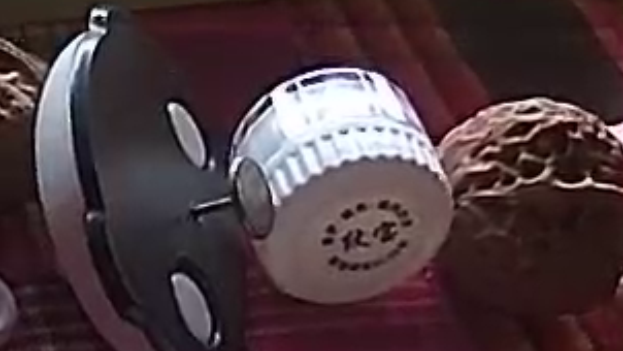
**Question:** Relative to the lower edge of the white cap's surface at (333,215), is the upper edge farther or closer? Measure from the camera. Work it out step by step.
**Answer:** Normal (right, down, forward): [0.27, 0.64, -0.72]
Result: closer

